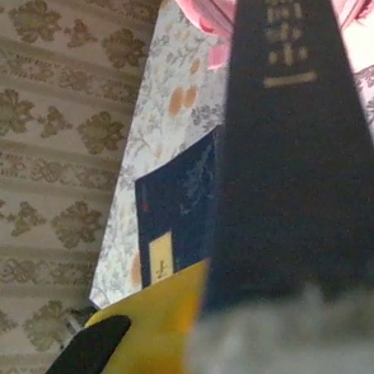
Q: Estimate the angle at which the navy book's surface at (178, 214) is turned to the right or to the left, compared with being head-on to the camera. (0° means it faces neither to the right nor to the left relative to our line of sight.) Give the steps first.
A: Normal (right, down, forward): (-0.75, -0.25, -0.61)
Result: 51 degrees left
